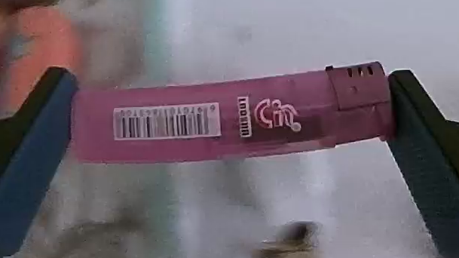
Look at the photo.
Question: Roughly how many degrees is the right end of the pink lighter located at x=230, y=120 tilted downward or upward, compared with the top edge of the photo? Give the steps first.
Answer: Ends: right x=390, y=97; left x=69, y=129
Result: 6° upward.

